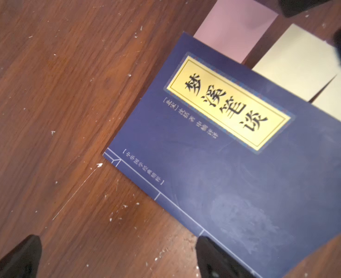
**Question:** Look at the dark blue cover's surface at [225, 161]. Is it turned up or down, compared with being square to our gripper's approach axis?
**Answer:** Up

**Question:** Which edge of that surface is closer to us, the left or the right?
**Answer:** The left edge

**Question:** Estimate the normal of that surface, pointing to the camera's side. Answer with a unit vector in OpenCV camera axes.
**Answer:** x=0.09, y=-0.05, z=-0.99

